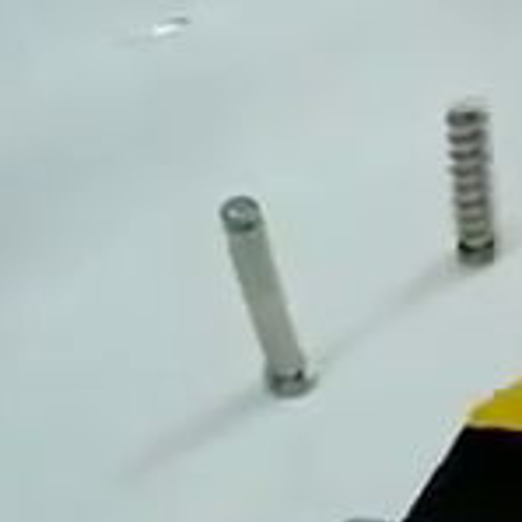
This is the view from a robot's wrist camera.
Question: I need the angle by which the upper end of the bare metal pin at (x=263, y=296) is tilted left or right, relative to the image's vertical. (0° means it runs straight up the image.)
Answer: 16 degrees left.

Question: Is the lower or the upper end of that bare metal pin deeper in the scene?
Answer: The lower end.

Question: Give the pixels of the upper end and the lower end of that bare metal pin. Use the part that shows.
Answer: (x=238, y=196) and (x=296, y=395)

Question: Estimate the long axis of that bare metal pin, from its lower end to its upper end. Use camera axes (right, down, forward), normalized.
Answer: [-0.19, -0.80, -0.57]

